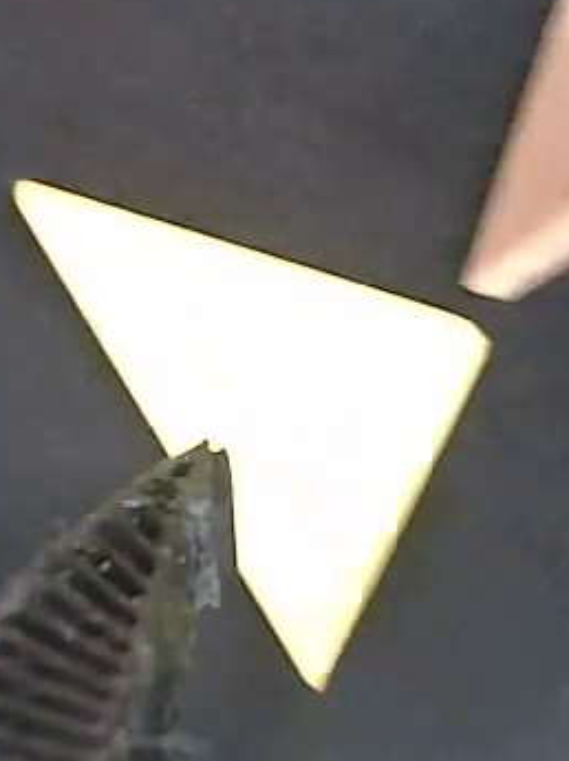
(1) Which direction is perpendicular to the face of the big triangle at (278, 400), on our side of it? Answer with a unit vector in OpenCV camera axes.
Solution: (0.23, 0.46, -0.86)
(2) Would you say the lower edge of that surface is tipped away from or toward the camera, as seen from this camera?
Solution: Away.
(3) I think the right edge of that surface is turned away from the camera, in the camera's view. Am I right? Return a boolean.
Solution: True
